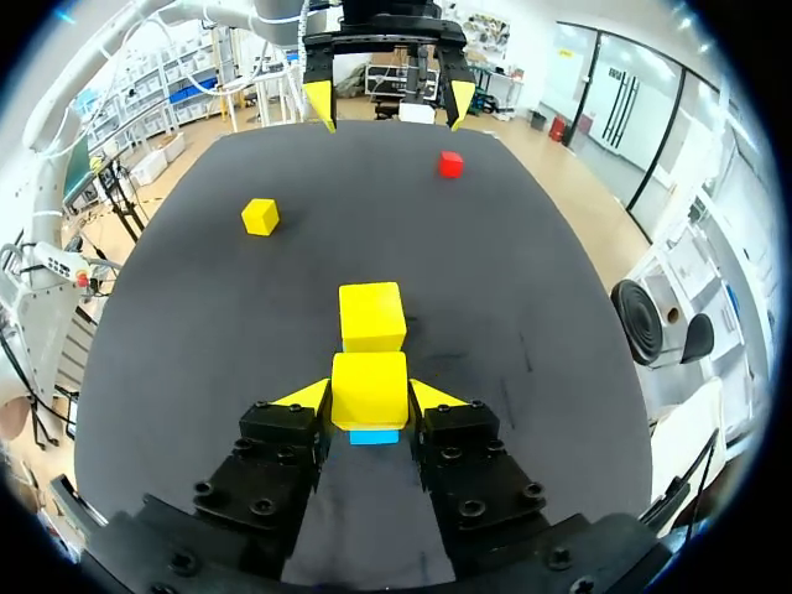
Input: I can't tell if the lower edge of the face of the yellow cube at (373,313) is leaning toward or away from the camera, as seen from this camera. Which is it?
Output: Toward the camera
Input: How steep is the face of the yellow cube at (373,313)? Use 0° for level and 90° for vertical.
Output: 1 degree
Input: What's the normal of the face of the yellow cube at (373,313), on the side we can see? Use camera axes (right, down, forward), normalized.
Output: [0.10, -0.56, -0.82]
